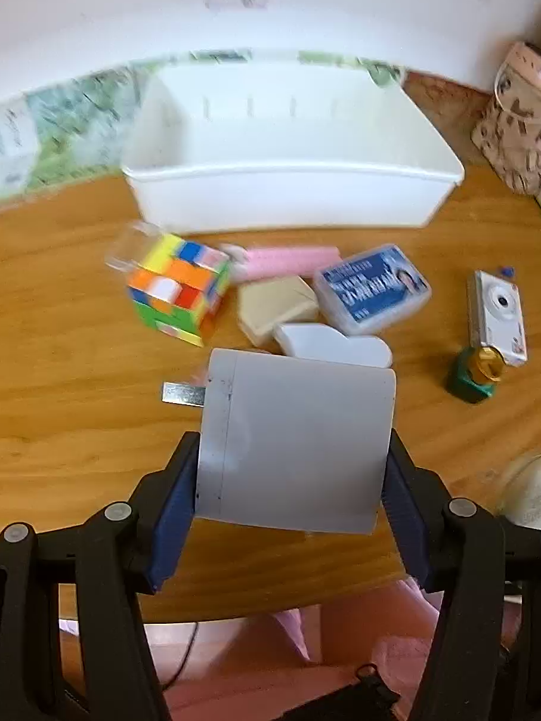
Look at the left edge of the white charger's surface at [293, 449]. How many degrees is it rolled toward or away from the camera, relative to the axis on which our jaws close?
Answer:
2° toward the camera
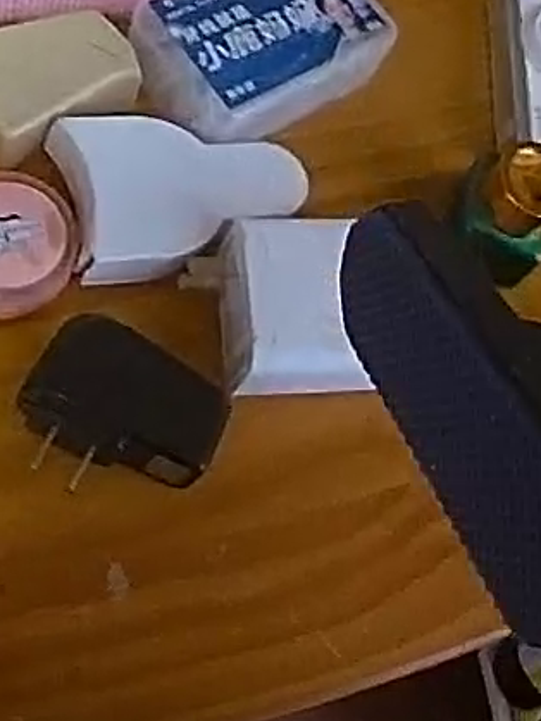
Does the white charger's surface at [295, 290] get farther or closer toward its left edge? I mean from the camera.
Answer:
closer
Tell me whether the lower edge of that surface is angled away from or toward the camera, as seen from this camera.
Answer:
toward the camera
